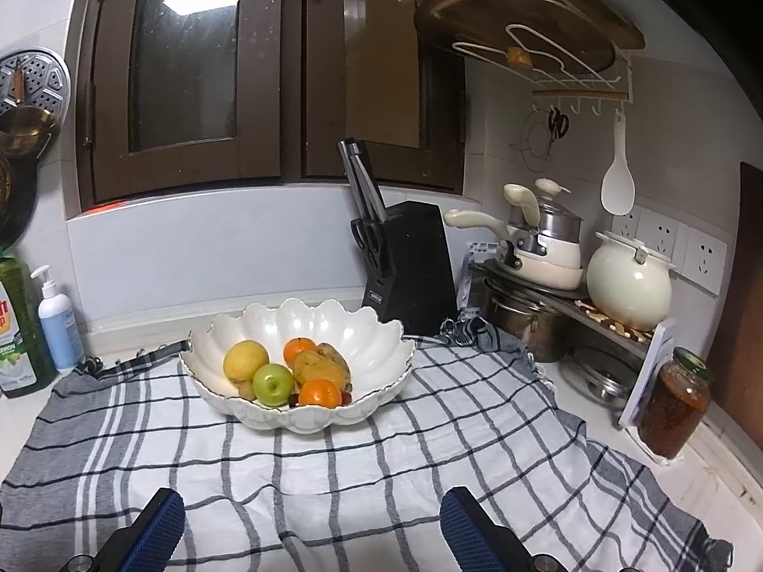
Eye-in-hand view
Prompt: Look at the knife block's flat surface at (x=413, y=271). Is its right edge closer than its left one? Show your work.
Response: Normal (right, down, forward): x=0.45, y=0.27, z=-0.85
Result: no

